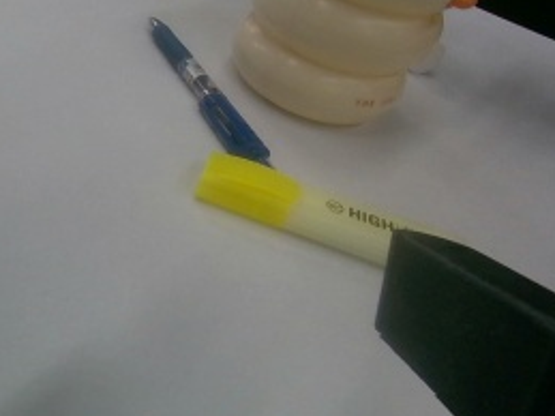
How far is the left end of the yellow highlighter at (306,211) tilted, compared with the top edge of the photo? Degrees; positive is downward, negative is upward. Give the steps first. Ends: left (203,172); right (426,257)
Result: -21
